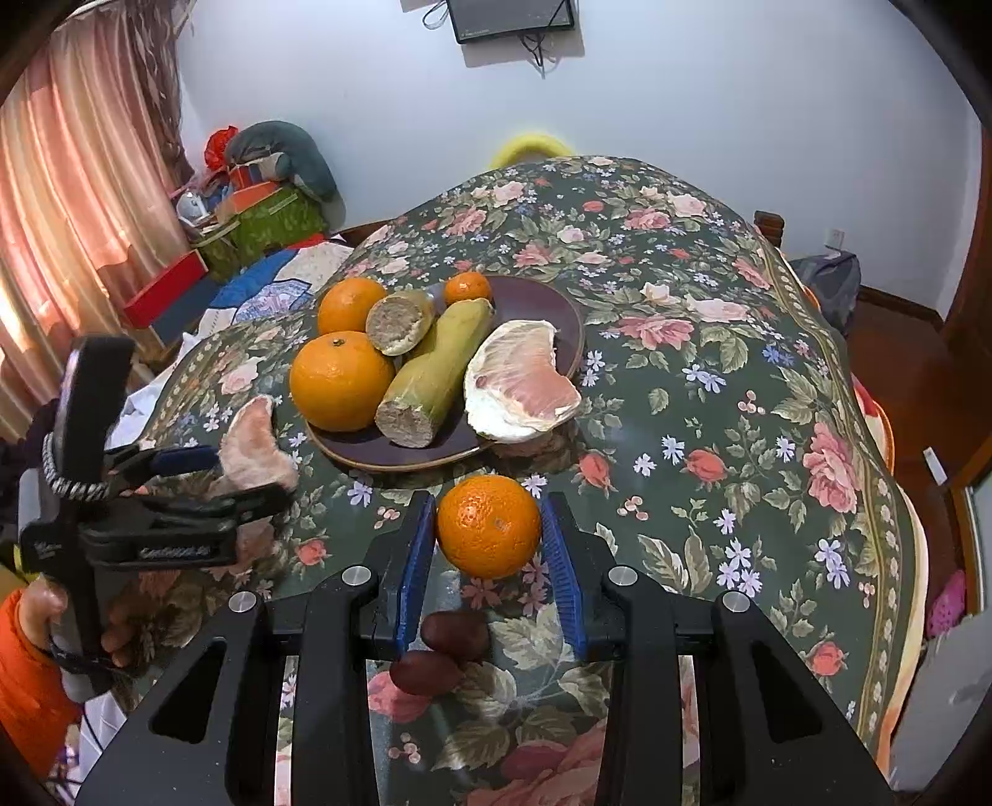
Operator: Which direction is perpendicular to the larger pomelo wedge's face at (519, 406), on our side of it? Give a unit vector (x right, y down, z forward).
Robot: (-0.29, -0.71, -0.65)
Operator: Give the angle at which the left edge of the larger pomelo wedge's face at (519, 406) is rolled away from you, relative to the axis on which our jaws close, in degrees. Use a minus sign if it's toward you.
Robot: 18
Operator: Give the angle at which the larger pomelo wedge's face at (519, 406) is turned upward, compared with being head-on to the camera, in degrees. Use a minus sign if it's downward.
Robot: 46
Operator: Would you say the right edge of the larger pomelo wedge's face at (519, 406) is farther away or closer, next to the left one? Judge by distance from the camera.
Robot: Closer.
